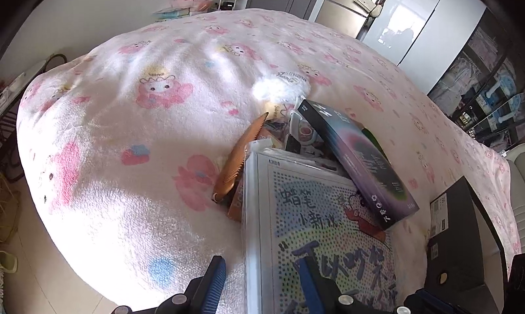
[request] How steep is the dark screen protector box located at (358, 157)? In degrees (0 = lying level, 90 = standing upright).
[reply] 8 degrees
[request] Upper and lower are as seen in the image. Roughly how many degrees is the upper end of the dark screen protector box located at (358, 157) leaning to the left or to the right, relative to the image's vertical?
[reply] to the left by 38 degrees
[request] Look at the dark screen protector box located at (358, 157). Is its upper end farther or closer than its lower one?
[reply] farther
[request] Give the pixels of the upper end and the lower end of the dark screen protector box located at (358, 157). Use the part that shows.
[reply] (305, 98) and (403, 222)
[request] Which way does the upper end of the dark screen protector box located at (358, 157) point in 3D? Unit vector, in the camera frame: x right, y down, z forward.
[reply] x=-0.43, y=-0.71, z=0.56
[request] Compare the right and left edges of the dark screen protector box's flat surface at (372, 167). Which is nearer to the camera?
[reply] the left edge
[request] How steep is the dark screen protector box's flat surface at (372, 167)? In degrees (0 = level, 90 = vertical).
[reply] 11 degrees
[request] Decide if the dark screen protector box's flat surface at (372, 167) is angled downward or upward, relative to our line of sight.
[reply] upward
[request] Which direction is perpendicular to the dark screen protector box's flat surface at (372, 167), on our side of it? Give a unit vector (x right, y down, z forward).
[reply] x=0.34, y=-0.70, z=-0.63
